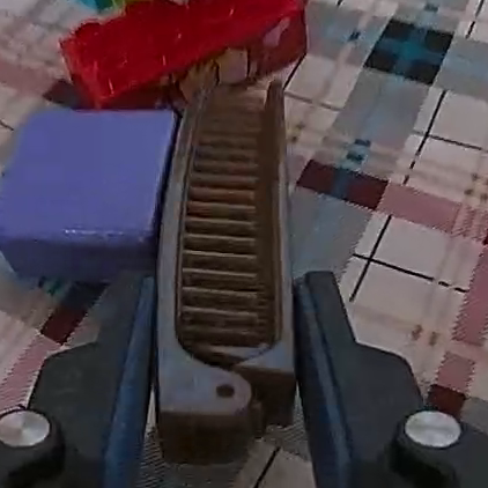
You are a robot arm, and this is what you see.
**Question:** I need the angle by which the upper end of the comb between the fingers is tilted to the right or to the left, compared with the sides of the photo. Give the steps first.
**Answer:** Ends: upper (x=231, y=81); lower (x=221, y=464)
Result: 2° right

